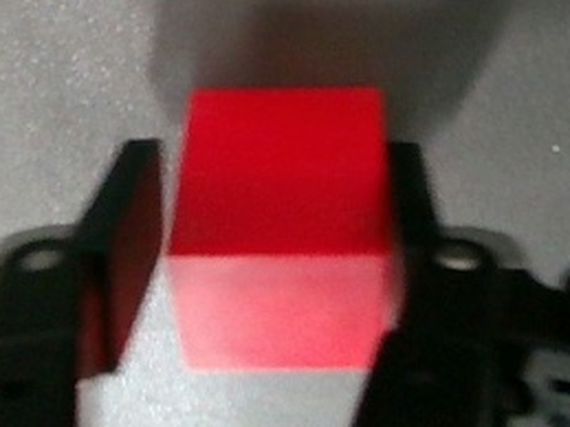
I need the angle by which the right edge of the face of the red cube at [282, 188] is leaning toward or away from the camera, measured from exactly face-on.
3° toward the camera

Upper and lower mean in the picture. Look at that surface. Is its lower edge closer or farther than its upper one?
closer

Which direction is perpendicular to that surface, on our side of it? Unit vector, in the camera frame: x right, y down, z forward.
x=-0.05, y=-0.55, z=-0.83

